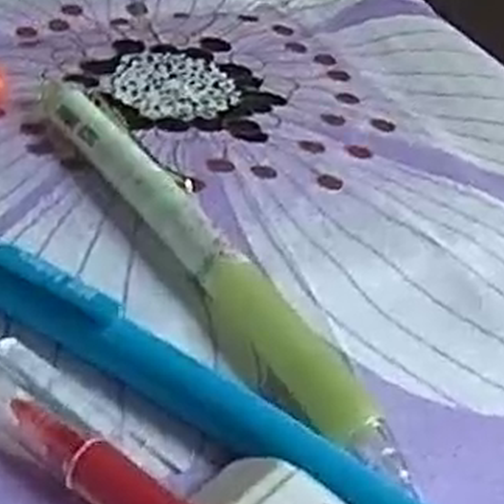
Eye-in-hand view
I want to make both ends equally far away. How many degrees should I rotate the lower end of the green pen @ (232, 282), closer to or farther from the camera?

turn it farther from the camera by 38°

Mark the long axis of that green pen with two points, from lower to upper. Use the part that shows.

(404, 493) and (46, 85)

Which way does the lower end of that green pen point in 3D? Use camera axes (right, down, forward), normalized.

(0.54, 0.61, -0.57)

